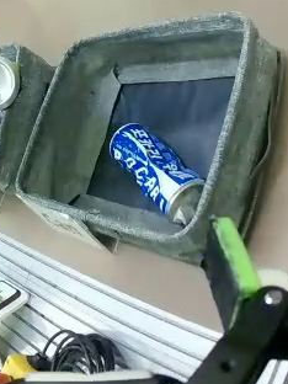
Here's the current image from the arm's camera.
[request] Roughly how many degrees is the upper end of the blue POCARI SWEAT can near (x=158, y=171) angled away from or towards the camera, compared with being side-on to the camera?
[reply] 37 degrees away from the camera.
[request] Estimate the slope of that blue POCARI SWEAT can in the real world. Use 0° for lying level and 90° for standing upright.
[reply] 4 degrees.
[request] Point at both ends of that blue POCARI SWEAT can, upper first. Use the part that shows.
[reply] (x=119, y=128) and (x=196, y=214)
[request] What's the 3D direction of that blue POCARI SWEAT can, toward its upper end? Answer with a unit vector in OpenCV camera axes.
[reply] (-0.52, -0.62, 0.59)
